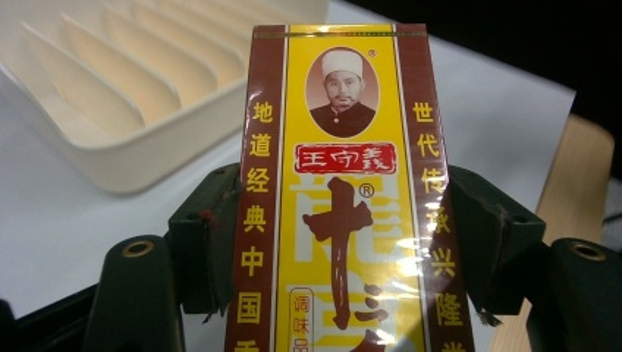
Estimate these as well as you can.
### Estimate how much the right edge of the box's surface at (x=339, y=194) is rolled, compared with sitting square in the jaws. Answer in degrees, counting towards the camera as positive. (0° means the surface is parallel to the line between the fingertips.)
1

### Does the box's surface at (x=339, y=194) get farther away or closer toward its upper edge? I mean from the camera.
Farther away.

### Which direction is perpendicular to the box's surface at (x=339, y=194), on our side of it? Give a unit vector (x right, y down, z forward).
[-0.03, -0.37, -0.93]

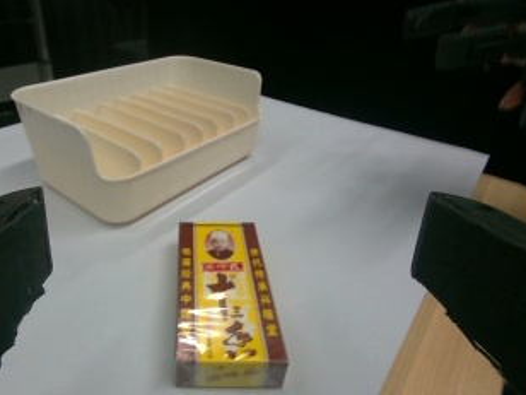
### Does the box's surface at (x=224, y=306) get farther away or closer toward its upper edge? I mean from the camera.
Farther away.

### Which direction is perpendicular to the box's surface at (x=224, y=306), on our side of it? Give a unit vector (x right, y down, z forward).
[0.12, -0.84, -0.53]

